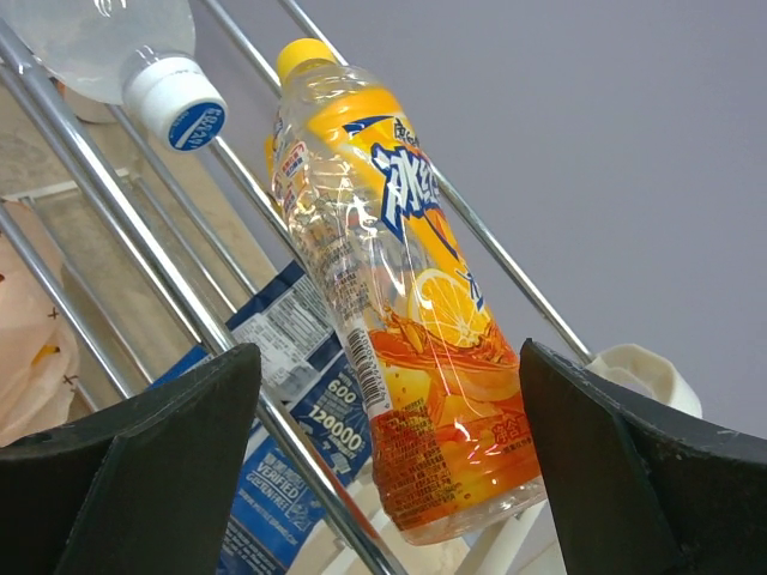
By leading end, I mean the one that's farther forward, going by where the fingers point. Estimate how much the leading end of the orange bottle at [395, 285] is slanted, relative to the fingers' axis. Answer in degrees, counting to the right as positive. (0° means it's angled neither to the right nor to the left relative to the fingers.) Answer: -19
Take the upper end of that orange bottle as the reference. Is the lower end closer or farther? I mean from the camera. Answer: Closer
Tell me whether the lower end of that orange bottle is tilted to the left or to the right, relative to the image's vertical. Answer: Right
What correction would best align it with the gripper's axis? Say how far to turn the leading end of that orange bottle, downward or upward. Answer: Turn it down by 18°
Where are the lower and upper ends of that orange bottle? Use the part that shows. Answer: [482, 529] and [306, 37]
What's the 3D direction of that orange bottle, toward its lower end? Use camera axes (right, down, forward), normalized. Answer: (0.30, 0.88, -0.38)
